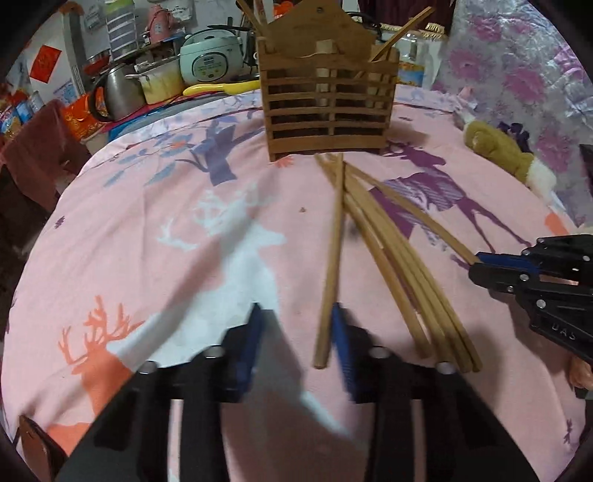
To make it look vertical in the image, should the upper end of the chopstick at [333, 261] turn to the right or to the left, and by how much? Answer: Turn it left by 6°
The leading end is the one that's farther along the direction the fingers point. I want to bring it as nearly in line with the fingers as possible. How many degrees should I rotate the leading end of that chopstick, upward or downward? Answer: Turn it down by 39°
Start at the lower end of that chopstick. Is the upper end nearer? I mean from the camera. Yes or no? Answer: No
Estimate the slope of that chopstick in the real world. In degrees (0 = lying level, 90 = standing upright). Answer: 0°
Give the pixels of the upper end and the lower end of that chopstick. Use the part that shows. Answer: [342, 154] and [318, 368]
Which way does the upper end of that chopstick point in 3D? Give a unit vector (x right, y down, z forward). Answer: [0.18, -0.77, 0.61]
